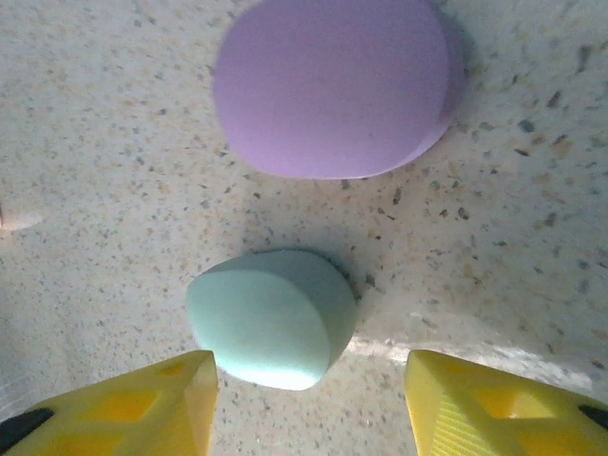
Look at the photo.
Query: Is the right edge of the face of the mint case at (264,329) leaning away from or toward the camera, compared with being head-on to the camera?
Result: toward the camera
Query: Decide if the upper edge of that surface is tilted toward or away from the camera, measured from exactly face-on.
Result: toward the camera
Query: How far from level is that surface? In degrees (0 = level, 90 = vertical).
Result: 2 deg
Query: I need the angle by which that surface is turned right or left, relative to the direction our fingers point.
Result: 33 deg left
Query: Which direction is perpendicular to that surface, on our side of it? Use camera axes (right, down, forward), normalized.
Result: (-0.55, 0.25, -0.80)
